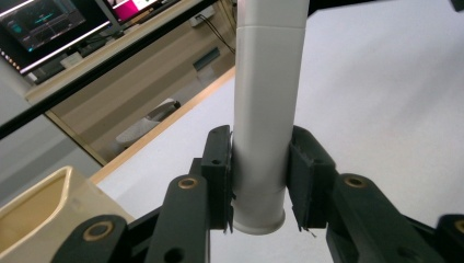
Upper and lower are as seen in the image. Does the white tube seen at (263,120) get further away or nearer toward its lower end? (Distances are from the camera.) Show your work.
Ends: lower (255,234); upper (270,0)
Axis, upper to lower (right, down, forward): [-0.03, 0.96, 0.27]
Result: Further away.
